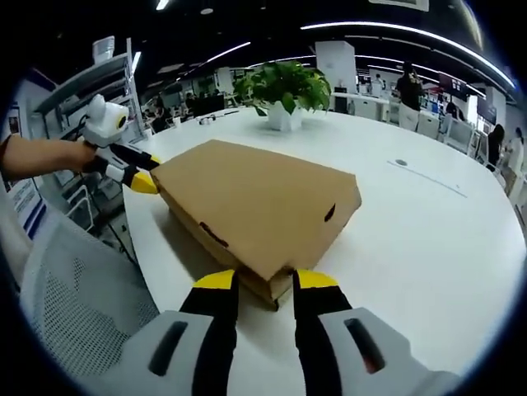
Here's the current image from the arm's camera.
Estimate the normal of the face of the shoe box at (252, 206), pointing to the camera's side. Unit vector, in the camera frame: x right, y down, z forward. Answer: [-0.13, -0.75, -0.65]
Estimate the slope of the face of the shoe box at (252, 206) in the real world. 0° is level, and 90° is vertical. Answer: 4 deg
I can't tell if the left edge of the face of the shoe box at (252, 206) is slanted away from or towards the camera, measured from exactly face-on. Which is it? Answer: away
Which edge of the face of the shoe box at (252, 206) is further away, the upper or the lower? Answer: upper
